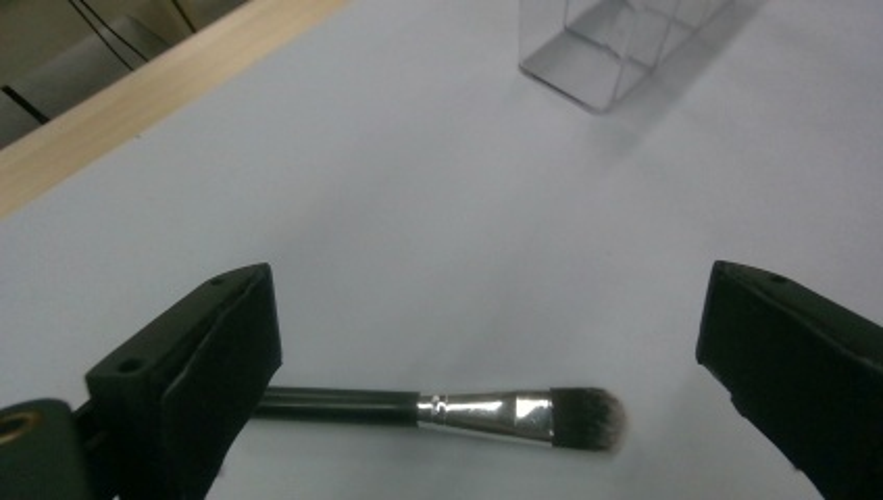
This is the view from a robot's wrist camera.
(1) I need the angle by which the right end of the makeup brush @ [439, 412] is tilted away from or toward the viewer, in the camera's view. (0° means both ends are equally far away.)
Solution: Toward the viewer by 6°.
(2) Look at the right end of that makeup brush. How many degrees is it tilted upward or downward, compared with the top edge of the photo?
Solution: Downward by 3°.
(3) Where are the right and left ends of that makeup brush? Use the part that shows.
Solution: [624, 421] and [256, 402]
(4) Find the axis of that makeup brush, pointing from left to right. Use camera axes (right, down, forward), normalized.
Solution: (1.00, 0.02, -0.10)
